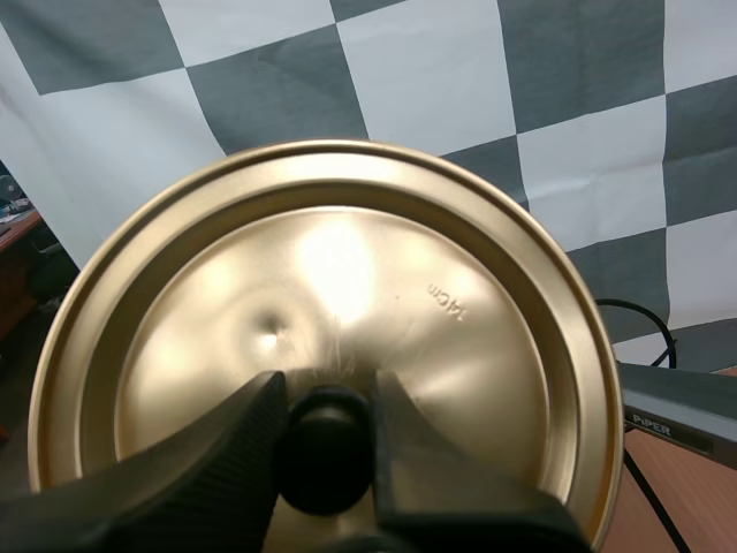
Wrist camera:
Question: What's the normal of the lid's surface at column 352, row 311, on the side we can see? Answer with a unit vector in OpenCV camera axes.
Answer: (-0.02, -0.04, -1.00)

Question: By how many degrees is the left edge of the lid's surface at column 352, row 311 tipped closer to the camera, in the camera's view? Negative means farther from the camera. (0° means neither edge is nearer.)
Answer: -3

